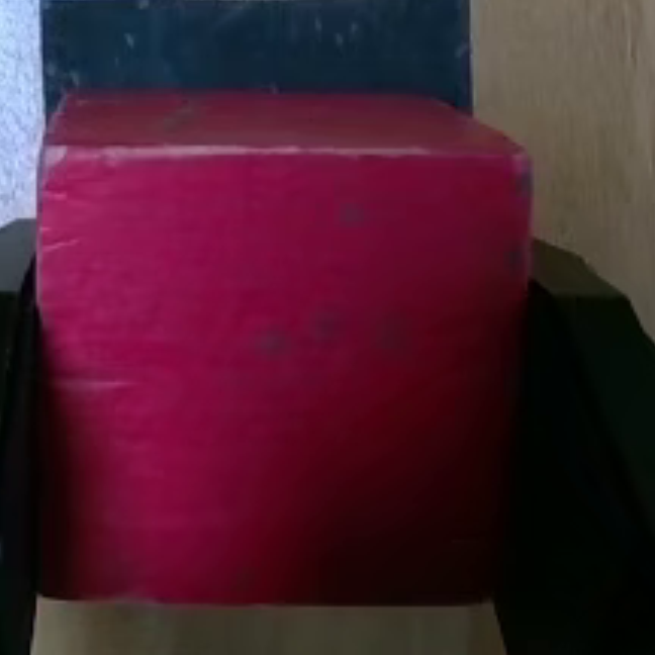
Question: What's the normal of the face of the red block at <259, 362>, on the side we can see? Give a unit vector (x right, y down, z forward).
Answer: x=0.16, y=0.27, z=-0.95

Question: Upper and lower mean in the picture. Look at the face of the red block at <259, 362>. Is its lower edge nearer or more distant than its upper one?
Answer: More distant

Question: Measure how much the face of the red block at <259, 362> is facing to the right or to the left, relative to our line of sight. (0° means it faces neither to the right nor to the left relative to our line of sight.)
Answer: 7° to the right

